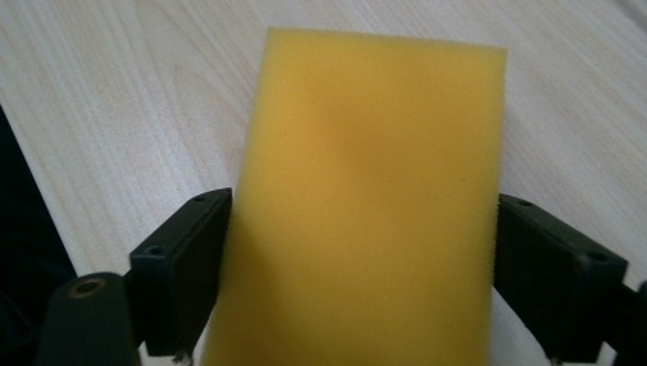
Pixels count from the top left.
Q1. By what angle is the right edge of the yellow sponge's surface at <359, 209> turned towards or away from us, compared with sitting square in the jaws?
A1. 4 degrees towards us.

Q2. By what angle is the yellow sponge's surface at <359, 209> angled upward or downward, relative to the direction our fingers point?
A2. 28 degrees upward.

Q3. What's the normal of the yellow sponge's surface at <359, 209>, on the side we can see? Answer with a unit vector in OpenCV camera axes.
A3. [-0.07, -0.18, -0.98]

